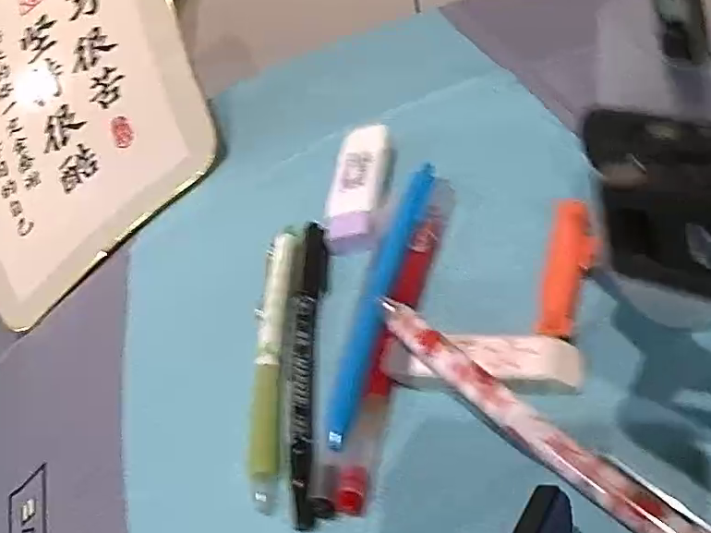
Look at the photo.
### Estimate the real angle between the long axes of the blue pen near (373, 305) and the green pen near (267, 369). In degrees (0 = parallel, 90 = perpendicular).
17°

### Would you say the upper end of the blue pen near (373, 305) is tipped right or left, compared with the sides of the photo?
right

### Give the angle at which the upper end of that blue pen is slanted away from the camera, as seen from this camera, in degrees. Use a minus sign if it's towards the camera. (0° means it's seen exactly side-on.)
40

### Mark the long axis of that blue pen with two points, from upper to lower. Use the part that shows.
(428, 164) and (332, 450)

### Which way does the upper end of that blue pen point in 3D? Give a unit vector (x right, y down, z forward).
x=0.29, y=-0.71, z=0.64

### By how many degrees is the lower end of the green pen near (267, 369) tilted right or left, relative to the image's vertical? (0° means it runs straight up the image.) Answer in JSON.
{"direction": "left", "degrees": 4}

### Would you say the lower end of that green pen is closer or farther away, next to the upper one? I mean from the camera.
closer

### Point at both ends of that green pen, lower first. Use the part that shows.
(265, 511) and (286, 228)

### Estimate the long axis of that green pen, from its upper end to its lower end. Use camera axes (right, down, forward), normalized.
x=-0.01, y=0.68, z=-0.73

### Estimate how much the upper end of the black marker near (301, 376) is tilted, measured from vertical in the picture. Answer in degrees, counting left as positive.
-3

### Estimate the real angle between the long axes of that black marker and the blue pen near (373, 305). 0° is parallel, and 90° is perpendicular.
16°

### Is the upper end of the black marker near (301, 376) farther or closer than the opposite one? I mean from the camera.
farther

